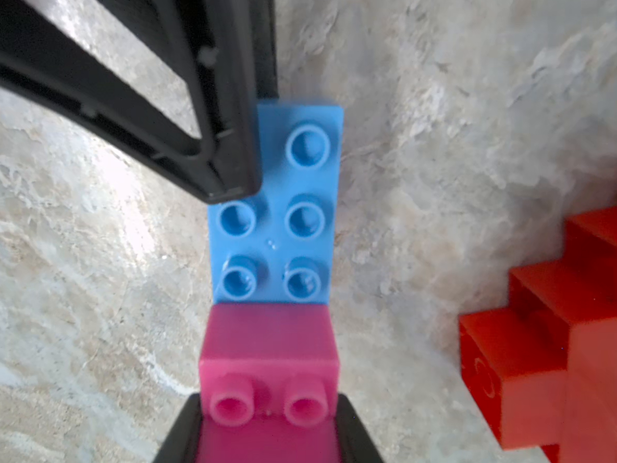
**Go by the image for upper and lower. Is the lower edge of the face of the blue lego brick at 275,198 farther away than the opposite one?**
yes

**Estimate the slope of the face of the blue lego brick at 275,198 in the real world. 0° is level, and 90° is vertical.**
0°

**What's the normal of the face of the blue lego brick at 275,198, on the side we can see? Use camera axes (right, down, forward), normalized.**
[0.06, 0.42, -0.91]

